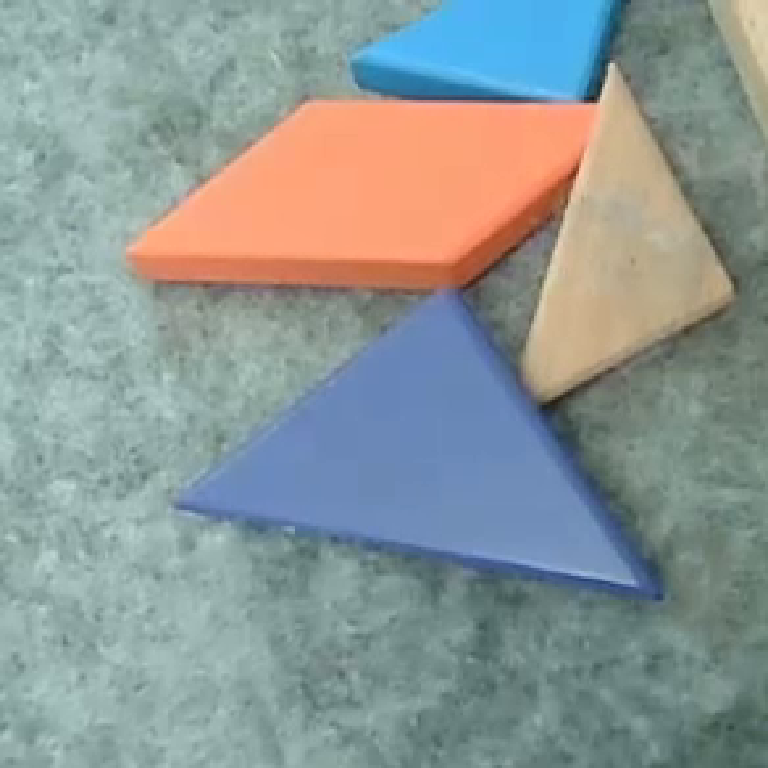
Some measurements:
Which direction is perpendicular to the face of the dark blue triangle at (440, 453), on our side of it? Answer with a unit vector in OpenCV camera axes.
(-0.30, -0.22, -0.93)
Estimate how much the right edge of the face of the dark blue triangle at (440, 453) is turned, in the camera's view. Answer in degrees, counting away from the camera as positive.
-15
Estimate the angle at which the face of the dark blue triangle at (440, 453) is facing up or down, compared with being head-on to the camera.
10 degrees up
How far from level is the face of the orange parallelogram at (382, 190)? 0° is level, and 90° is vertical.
1 degree
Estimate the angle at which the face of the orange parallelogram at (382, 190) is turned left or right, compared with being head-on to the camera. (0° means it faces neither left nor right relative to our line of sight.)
16 degrees left
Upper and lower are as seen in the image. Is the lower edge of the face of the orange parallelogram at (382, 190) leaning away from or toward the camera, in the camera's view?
toward the camera
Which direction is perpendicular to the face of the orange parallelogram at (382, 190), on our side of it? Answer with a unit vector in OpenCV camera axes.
(-0.23, -0.42, -0.88)
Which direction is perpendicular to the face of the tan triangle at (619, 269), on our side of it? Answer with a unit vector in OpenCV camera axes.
(-0.11, -0.18, -0.98)
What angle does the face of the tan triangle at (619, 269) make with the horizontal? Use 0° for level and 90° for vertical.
17 degrees
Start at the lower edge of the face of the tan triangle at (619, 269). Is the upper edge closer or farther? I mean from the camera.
farther
